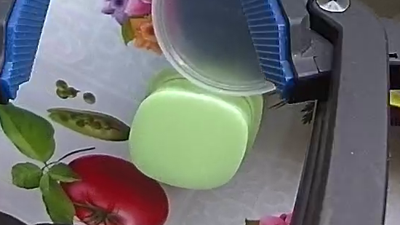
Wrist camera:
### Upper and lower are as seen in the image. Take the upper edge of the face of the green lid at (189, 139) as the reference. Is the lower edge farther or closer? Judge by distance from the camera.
farther

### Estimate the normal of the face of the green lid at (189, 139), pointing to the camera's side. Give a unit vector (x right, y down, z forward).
[-0.19, 0.36, -0.91]

